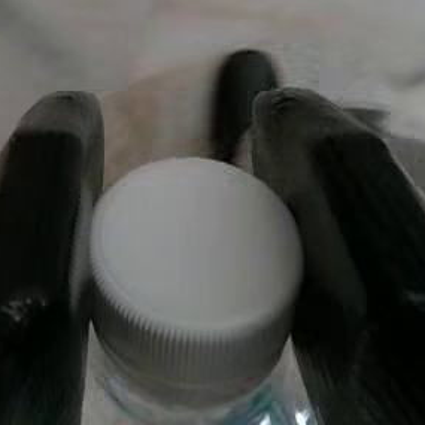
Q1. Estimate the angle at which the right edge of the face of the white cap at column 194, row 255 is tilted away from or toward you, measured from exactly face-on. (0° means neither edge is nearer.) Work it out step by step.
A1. Normal (right, down, forward): [0.04, -0.62, -0.79]
Result: away from me by 2 degrees

